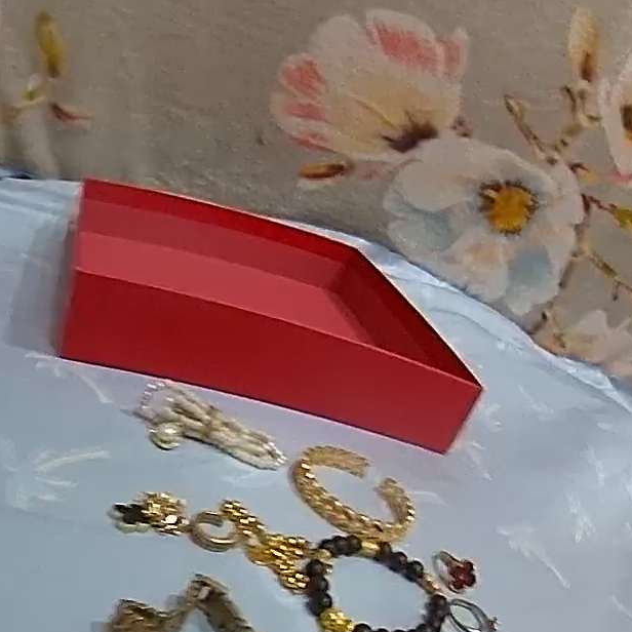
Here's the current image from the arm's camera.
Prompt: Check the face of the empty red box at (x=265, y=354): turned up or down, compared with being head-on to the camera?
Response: Down.

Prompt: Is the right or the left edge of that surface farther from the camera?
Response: Right.

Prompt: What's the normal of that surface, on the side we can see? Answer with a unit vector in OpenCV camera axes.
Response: [0.27, 0.39, -0.88]

